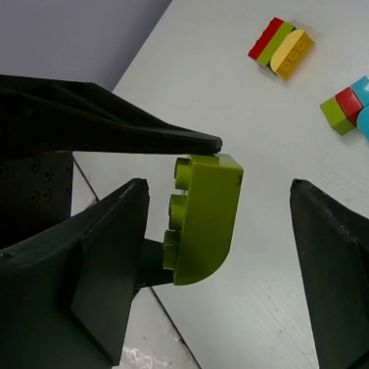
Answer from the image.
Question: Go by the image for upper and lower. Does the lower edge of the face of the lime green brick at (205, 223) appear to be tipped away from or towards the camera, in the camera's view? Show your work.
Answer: Normal (right, down, forward): (0.14, 0.27, -0.95)
Result: away

